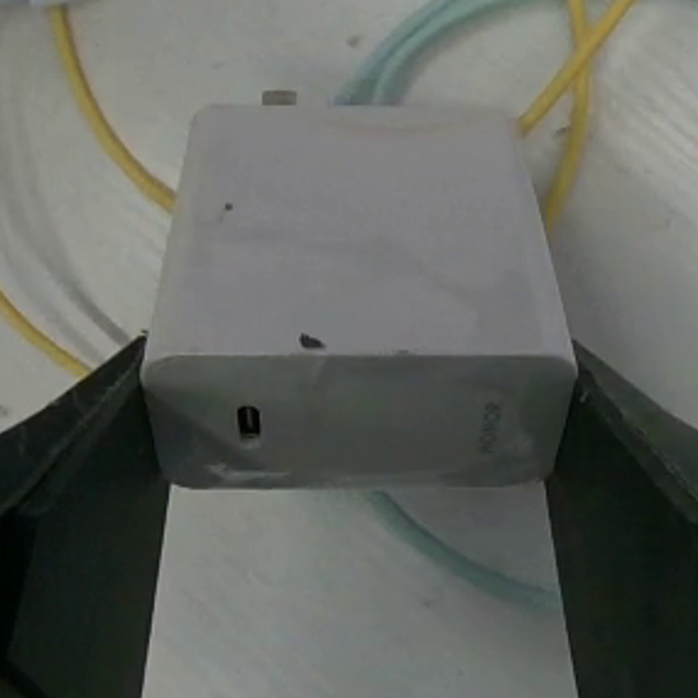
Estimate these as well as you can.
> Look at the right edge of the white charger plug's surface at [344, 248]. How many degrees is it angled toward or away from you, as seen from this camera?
away by 1°
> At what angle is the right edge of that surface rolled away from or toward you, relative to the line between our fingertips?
away by 2°
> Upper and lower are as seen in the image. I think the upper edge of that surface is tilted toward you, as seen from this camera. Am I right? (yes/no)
no
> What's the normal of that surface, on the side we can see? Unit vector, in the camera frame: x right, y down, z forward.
(0.02, -0.65, -0.76)
